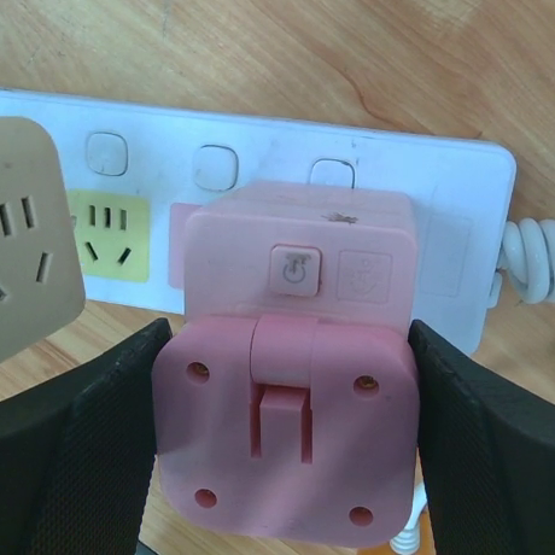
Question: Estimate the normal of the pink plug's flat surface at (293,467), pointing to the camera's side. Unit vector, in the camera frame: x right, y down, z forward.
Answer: [-0.19, 0.28, -0.94]

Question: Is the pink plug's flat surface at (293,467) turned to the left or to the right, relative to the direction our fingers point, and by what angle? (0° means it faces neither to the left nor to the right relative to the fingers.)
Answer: 9° left

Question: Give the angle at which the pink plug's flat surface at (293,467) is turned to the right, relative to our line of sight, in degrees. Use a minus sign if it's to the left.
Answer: -12

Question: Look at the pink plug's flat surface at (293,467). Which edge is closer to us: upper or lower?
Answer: upper

